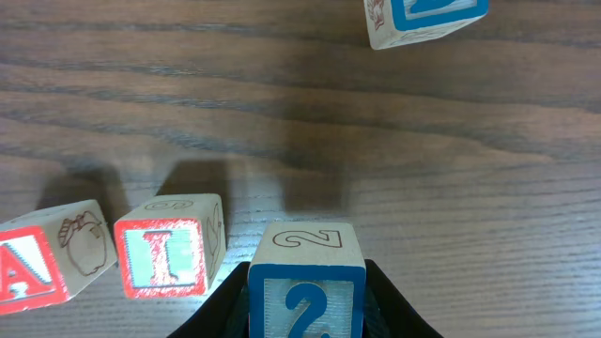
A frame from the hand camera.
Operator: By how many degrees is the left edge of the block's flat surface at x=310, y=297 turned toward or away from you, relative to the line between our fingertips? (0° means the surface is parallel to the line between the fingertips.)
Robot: 1 degree toward me.
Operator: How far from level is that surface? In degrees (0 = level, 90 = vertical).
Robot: 6 degrees.
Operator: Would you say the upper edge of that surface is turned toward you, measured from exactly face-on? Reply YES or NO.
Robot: YES
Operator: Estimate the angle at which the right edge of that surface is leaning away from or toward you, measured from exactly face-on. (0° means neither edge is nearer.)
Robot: 3 degrees away from me.
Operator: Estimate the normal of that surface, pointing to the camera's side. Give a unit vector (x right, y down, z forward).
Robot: x=0.02, y=0.09, z=-1.00
